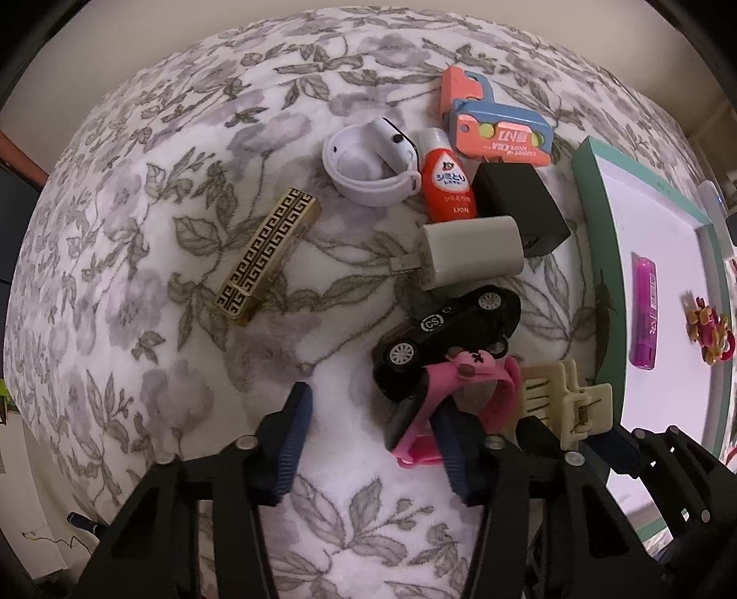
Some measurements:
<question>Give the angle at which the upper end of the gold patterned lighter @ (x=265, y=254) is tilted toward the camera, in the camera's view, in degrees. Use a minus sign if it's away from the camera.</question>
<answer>-7</answer>
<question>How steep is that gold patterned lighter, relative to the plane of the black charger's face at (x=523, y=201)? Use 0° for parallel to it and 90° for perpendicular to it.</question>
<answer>5°.</answer>
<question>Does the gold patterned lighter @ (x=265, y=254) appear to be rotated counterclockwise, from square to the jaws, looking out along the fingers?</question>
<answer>No.</answer>
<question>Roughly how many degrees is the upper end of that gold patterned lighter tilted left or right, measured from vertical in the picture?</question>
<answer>31° right.</answer>
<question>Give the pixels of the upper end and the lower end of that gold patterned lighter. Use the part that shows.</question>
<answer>(x=307, y=191) and (x=229, y=319)</answer>
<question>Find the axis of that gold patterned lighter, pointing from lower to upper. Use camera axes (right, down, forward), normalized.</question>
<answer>(0.48, -0.86, 0.16)</answer>
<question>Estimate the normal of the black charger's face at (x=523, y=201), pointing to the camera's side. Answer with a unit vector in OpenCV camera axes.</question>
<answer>(-0.06, -0.31, -0.95)</answer>
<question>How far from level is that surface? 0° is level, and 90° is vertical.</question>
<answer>5°.</answer>
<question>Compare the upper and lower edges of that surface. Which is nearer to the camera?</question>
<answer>Lower.</answer>
